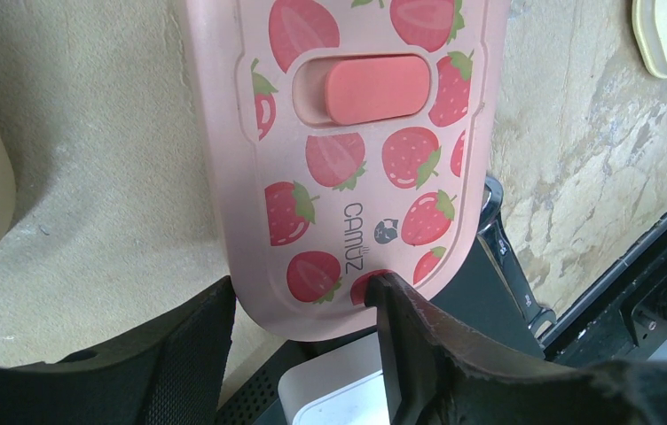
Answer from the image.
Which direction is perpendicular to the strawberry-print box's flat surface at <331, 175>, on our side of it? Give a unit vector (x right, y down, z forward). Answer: x=0.40, y=0.34, z=-0.85
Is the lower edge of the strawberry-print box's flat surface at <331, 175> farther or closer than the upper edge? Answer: farther
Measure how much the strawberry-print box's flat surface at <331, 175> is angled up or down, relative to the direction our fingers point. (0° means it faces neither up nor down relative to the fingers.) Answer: 26 deg up
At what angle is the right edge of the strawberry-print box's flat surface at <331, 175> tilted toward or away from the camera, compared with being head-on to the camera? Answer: 24 deg away
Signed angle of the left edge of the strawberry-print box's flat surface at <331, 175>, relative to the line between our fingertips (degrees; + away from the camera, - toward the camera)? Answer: -23
